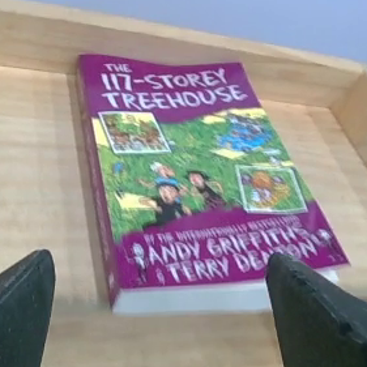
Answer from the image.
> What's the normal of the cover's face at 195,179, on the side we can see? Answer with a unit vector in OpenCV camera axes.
[0.24, -0.68, -0.70]
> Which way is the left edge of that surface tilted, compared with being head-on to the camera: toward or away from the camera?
Toward the camera.
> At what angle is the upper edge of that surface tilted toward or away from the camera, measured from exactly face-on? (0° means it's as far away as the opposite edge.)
45 degrees away from the camera.
